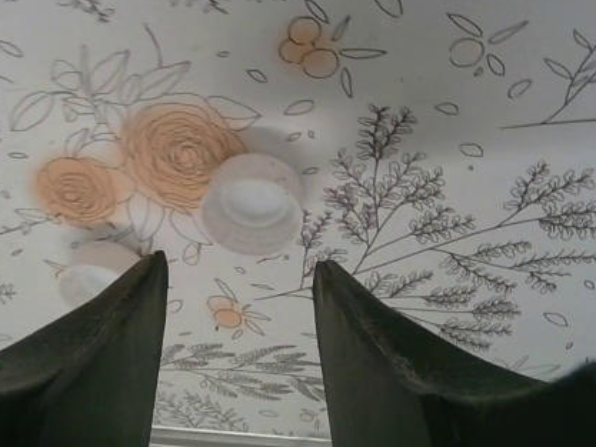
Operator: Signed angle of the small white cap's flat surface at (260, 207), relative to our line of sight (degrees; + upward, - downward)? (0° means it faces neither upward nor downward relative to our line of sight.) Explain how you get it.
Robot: Normal (right, down, forward): x=-0.11, y=0.27, z=-0.96
Result: -14
